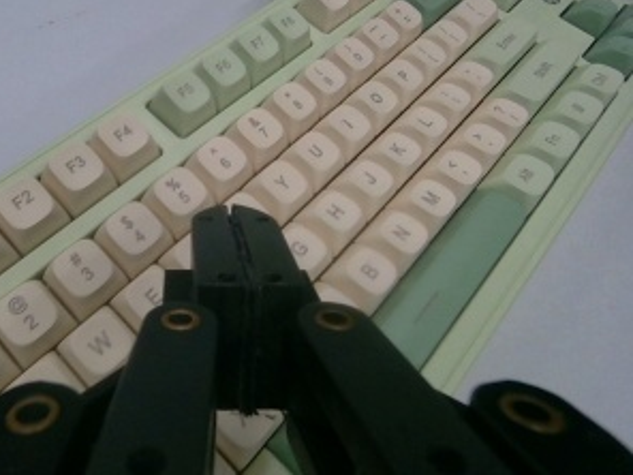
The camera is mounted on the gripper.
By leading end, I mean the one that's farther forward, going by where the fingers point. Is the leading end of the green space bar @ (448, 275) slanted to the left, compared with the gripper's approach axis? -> No.
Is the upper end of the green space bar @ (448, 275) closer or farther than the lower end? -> Farther.
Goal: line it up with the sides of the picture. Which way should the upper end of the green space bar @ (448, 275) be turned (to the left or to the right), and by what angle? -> Turn it left by 37 degrees.
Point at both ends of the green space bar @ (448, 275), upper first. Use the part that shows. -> (507, 196) and (392, 348)
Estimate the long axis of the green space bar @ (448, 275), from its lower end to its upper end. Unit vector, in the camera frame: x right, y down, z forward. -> [0.57, -0.59, 0.56]
